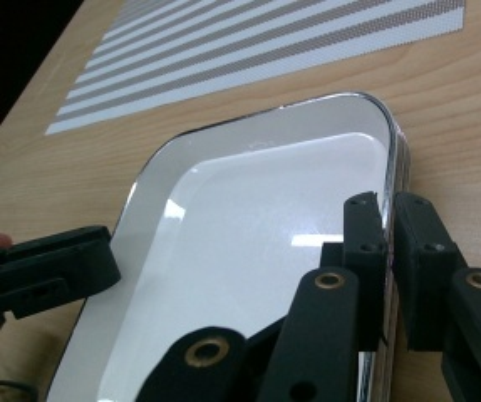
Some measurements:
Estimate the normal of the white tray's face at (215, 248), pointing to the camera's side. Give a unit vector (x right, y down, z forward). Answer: [-0.65, -0.41, -0.64]
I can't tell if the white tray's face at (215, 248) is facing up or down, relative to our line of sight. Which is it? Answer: up
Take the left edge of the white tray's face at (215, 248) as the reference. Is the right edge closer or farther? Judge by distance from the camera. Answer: closer
